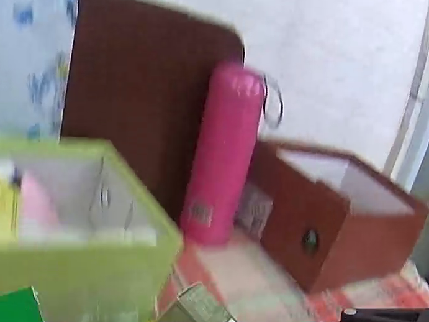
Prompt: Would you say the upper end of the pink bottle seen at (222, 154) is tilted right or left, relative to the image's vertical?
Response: right

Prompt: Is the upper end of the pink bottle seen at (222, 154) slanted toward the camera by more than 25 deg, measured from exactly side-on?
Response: no

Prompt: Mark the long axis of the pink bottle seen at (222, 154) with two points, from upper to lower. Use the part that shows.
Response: (240, 64) and (198, 243)

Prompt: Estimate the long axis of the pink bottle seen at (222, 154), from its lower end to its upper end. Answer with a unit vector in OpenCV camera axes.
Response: (0.25, -0.93, -0.26)

